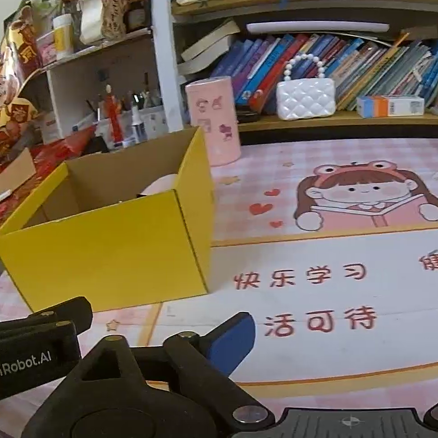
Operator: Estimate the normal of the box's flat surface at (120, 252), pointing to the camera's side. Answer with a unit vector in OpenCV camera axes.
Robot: x=-0.01, y=0.51, z=-0.86
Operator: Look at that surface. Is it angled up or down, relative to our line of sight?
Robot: down
